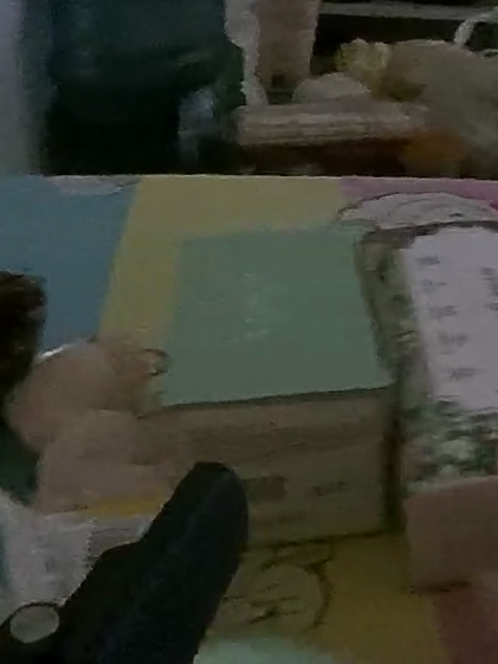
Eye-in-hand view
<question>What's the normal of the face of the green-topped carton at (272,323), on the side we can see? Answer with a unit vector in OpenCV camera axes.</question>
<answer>x=-0.09, y=-0.79, z=-0.61</answer>
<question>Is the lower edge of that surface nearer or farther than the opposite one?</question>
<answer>nearer</answer>
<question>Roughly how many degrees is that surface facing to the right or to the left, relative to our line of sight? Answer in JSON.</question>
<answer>{"direction": "left", "degrees": 6}</answer>
